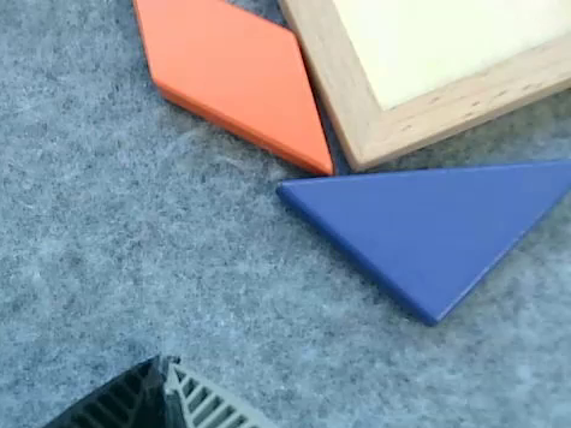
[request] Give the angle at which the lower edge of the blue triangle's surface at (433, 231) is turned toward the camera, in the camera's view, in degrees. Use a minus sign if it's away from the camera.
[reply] 10
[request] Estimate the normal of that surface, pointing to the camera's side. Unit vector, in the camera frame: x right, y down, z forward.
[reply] [0.00, -0.21, -0.98]
